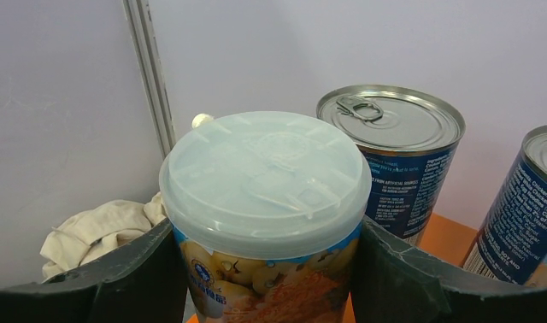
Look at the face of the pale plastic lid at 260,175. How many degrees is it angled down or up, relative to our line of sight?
50 degrees up.
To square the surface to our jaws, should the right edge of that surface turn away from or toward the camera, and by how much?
Turn it 1 degree toward the camera.
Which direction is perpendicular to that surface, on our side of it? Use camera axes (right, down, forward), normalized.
x=0.01, y=-0.79, z=-0.61
